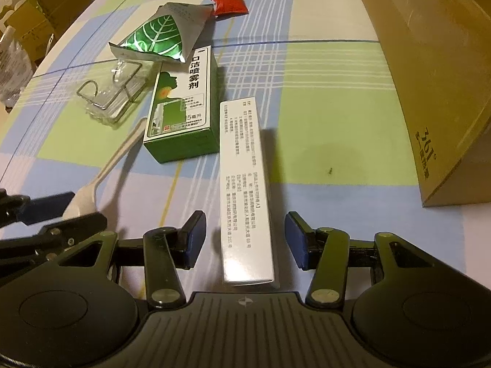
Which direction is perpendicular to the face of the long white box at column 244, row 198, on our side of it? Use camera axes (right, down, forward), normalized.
[-0.20, -0.45, -0.87]
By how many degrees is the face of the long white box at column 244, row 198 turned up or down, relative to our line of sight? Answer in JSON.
{"direction": "up", "degrees": 24}
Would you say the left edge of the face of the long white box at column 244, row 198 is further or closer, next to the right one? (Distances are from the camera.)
Further.
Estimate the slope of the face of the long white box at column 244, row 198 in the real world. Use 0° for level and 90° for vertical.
2°.
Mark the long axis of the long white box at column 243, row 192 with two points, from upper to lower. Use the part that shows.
column 235, row 98 and column 252, row 285
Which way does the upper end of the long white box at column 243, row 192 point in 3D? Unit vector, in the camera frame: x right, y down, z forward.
[-0.08, -0.88, 0.47]
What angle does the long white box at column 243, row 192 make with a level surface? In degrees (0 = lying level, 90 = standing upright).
2°.
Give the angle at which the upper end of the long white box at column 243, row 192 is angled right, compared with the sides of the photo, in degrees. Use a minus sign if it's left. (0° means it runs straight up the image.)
-5
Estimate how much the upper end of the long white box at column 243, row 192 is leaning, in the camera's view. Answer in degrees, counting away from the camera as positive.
30
